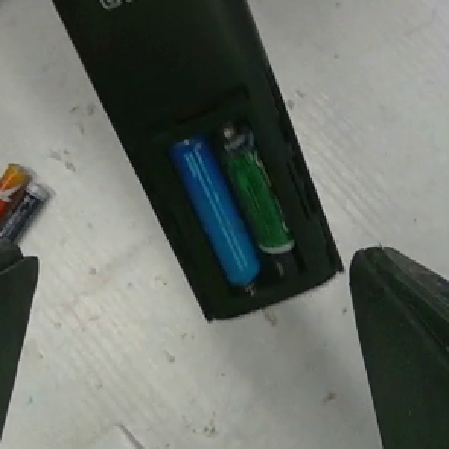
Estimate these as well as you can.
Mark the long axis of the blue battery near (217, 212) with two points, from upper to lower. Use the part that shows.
(184, 138) and (251, 286)
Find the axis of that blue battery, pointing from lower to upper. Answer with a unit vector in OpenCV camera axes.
(-0.37, -0.82, -0.45)
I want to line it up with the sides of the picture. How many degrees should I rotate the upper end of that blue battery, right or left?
turn it right by 24 degrees
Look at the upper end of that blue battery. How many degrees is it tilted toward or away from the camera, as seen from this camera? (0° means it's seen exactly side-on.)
toward by 26 degrees
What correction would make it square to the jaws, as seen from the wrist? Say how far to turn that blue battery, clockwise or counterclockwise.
turn it clockwise by 25 degrees
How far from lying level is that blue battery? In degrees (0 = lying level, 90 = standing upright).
33 degrees
